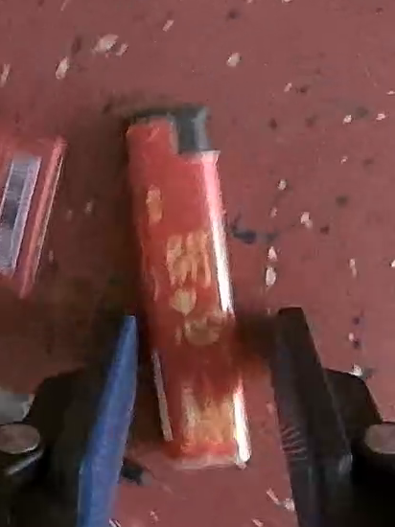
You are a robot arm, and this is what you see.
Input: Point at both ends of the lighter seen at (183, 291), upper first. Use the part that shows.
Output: (159, 110) and (209, 471)
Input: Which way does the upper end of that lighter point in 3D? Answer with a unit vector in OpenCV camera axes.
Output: [-0.14, -0.99, -0.04]
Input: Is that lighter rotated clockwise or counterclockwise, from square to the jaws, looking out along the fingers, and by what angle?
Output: Counterclockwise by 9 degrees
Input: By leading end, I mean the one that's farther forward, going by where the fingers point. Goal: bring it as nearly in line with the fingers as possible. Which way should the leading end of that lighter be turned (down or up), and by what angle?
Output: Turn it down by 69 degrees
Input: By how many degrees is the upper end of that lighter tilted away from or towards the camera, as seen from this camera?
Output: Towards the camera by 5 degrees
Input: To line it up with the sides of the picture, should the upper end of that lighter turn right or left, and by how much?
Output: Turn it right by 8 degrees
